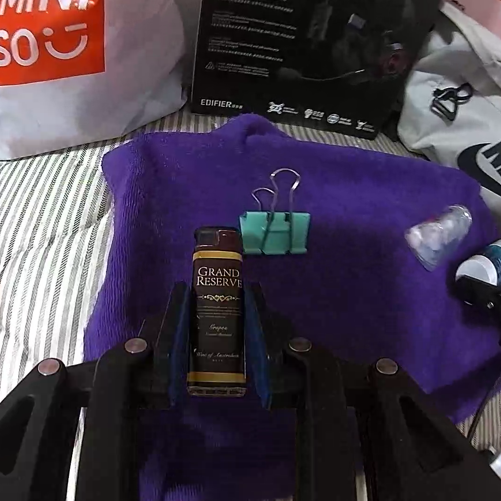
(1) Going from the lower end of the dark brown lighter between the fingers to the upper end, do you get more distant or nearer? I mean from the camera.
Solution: more distant
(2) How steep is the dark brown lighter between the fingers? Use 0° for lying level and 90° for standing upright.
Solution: 2 degrees
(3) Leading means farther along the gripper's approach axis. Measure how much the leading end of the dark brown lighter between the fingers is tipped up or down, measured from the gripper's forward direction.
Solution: up by 40 degrees
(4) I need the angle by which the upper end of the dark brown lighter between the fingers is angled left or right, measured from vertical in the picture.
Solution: 0 degrees
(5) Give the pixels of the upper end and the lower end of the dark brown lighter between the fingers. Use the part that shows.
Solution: [216, 227] and [217, 397]
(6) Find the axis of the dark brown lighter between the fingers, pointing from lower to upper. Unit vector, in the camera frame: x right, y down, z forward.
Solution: [-0.07, -0.88, 0.46]
